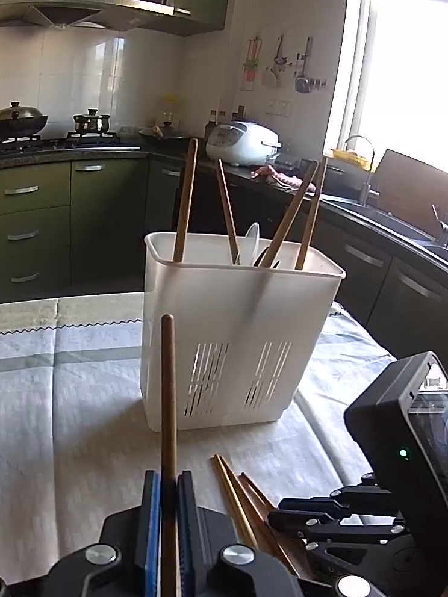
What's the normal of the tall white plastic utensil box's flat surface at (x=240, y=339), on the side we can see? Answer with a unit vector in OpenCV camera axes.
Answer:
x=0.30, y=0.51, z=-0.80
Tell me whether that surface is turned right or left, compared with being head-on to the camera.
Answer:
right
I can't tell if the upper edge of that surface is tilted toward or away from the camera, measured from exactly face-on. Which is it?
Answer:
toward the camera
